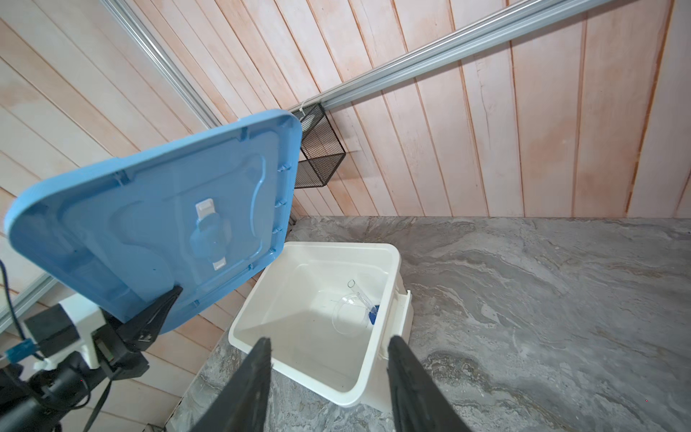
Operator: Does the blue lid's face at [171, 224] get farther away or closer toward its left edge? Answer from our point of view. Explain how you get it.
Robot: Normal (right, down, forward): (0.66, 0.68, -0.32)
Result: Closer.
